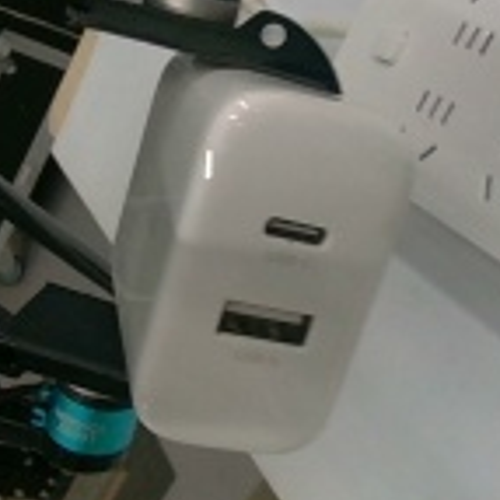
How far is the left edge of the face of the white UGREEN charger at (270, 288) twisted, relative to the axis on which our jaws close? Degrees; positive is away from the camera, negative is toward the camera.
-5
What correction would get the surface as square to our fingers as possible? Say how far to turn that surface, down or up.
turn it 4° up
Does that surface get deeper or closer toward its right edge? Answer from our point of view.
deeper
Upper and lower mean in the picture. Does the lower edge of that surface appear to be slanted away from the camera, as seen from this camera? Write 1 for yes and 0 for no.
1
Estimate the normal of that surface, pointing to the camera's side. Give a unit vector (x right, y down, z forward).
x=0.12, y=0.43, z=-0.89
